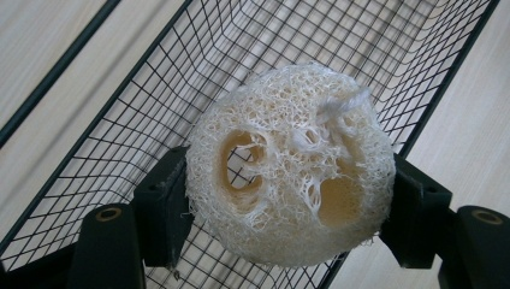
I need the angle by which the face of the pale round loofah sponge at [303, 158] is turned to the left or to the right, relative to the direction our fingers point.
0°

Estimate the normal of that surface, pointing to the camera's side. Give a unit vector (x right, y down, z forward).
x=0.00, y=-0.03, z=-1.00

